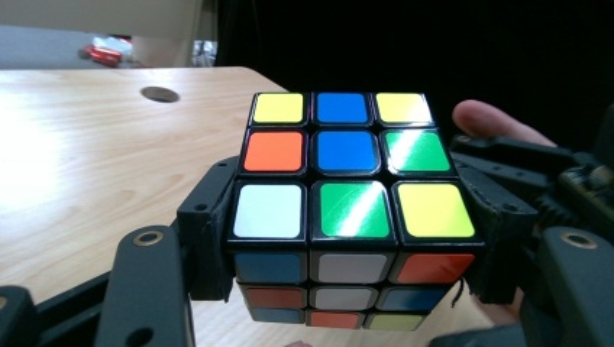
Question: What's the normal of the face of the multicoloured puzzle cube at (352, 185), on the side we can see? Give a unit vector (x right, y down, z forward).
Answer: x=-0.04, y=-0.62, z=-0.78

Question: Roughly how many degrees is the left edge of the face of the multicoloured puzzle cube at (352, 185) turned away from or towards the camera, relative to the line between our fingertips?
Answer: 2 degrees away.

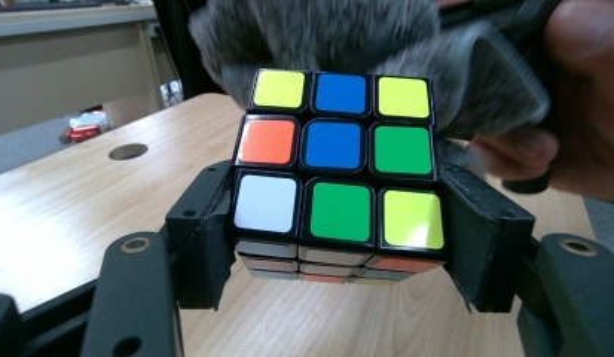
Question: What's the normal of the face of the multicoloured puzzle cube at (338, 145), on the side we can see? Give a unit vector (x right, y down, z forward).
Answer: x=-0.04, y=-0.47, z=-0.88

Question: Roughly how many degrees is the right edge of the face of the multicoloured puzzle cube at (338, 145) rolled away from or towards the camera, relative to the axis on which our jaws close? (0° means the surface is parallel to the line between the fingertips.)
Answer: 4 degrees towards.

